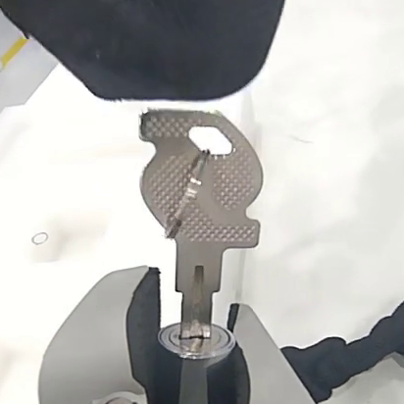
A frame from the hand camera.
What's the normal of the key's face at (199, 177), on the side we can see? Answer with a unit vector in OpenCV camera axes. (0.03, -0.06, -1.00)
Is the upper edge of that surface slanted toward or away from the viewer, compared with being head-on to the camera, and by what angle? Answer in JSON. {"direction": "away", "degrees": 6}
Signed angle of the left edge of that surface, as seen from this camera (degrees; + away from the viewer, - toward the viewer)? -1
